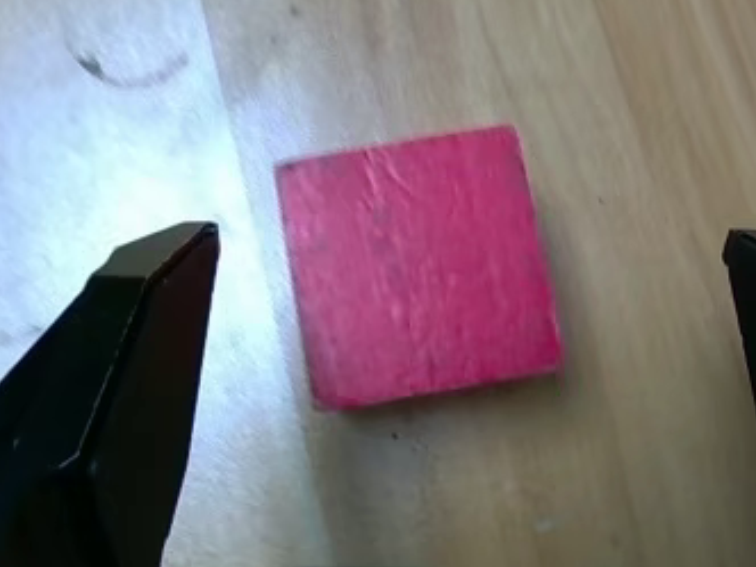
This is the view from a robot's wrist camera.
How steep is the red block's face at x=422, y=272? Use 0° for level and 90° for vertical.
0 degrees

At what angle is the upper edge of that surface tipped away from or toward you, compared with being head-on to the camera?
away by 8 degrees

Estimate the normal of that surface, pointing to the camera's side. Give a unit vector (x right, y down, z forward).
(-0.04, -0.13, -0.99)

